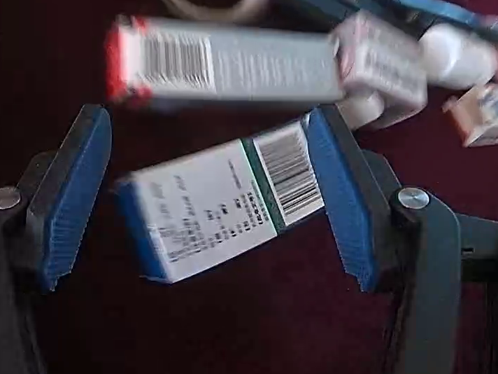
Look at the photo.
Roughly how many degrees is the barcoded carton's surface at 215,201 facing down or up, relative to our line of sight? up by 2°
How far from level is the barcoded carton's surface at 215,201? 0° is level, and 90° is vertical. 3°
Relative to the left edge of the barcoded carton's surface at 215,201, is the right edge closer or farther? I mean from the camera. farther
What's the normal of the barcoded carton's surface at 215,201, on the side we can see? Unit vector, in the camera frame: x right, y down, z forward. x=0.52, y=-0.07, z=-0.85
